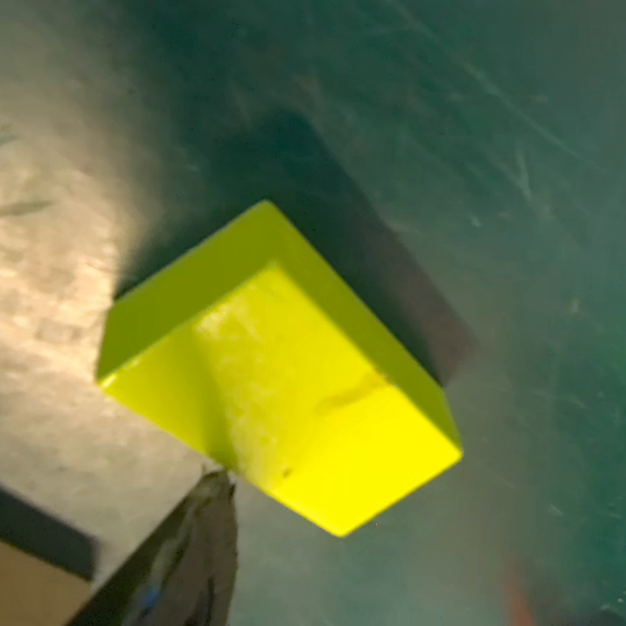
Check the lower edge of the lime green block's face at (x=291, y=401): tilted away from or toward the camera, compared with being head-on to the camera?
away

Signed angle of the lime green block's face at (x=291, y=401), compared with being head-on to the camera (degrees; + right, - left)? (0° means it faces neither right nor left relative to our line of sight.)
8

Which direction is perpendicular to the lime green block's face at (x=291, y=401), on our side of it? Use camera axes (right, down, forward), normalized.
x=0.10, y=0.69, z=-0.72

